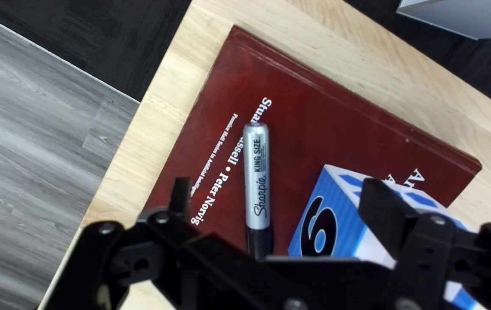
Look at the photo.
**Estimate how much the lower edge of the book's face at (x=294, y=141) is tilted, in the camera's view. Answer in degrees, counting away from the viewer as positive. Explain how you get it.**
Normal (right, down, forward): x=0.03, y=0.32, z=-0.95
Result: 16

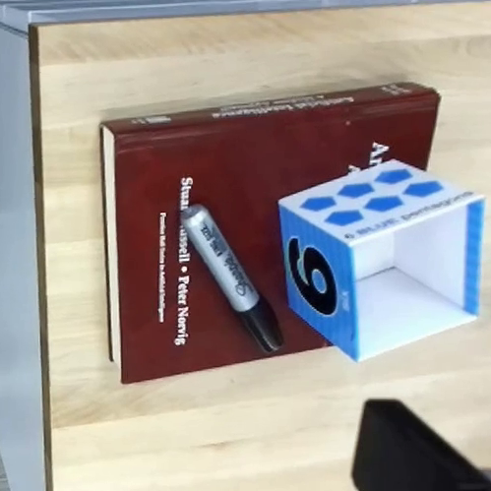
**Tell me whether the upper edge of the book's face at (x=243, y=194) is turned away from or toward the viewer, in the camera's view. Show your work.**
Normal (right, down, forward): x=0.43, y=0.35, z=-0.83
Result: Toward

